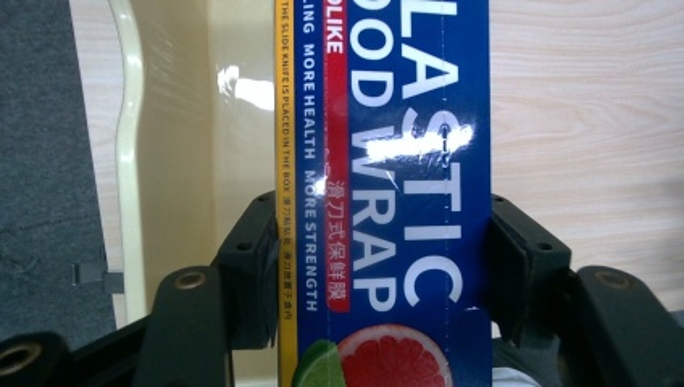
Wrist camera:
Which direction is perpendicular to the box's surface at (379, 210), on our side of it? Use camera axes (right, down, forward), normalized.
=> (0.08, -0.03, -1.00)
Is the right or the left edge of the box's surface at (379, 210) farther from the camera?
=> Right
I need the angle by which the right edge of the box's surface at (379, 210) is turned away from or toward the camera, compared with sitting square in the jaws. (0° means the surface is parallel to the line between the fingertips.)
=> 5° away
